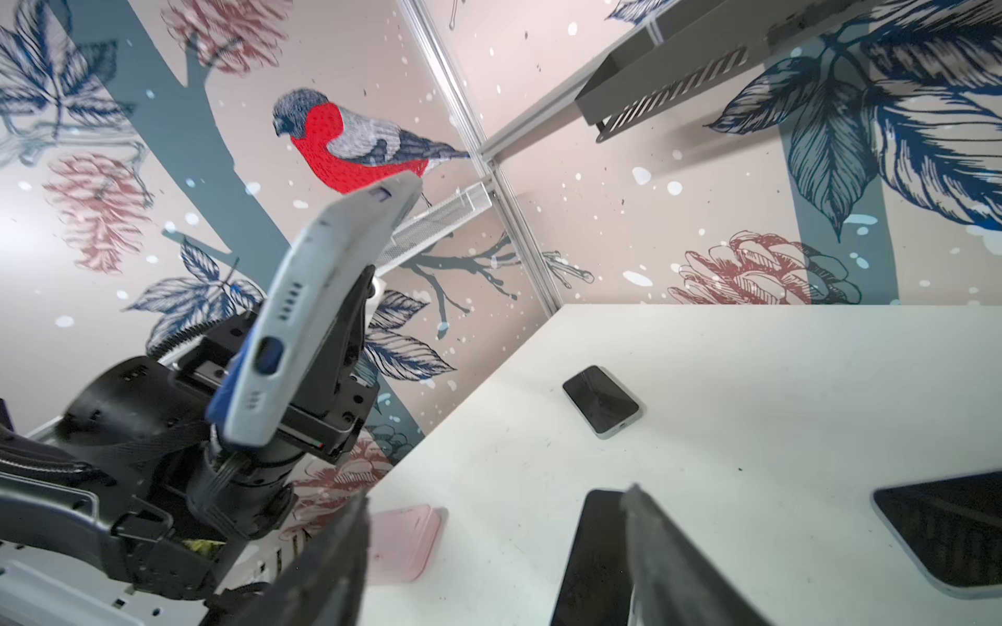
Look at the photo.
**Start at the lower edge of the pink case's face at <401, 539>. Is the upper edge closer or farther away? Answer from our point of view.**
farther away

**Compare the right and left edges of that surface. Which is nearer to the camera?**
the right edge

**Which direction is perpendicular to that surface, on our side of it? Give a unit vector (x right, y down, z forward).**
[-0.46, -0.82, -0.34]

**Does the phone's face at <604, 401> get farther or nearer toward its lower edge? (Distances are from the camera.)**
nearer

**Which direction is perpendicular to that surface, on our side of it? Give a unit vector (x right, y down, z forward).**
[-0.46, -0.82, -0.33]

